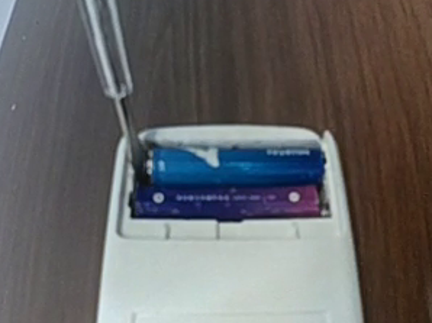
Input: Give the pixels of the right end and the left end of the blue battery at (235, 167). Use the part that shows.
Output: (324, 164) and (147, 169)
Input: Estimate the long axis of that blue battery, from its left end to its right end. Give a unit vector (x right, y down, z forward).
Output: (1.00, -0.03, 0.01)
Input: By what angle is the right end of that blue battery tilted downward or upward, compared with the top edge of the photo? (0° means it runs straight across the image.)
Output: 2° upward.
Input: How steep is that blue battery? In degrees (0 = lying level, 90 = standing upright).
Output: 48°.
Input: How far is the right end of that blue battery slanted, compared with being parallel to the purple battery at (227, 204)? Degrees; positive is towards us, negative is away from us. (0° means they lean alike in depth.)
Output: 0
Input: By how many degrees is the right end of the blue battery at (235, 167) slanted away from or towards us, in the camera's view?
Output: 3° away from us.
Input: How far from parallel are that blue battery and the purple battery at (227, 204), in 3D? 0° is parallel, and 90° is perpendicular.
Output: 1°.
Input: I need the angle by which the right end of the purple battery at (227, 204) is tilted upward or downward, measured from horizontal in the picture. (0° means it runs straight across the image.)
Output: 1° upward.
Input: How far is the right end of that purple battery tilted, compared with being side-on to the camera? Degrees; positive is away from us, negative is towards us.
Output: 2
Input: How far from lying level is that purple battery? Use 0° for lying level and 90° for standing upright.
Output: 48°.
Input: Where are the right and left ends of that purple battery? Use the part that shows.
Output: (320, 201) and (134, 204)
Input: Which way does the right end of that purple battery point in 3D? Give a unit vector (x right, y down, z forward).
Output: (1.00, -0.01, 0.00)
